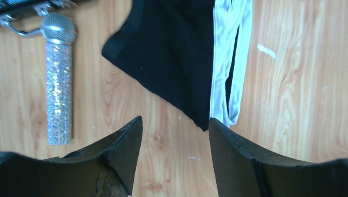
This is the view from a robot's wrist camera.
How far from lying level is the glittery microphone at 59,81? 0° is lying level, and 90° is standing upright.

2 deg

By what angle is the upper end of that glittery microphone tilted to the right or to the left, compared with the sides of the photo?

1 deg left

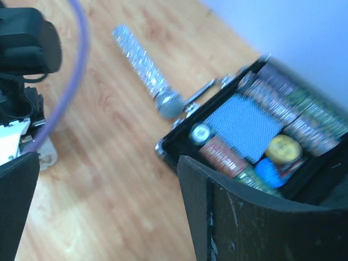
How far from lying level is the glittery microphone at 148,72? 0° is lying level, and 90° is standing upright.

3 deg

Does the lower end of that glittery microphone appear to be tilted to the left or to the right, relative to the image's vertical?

right

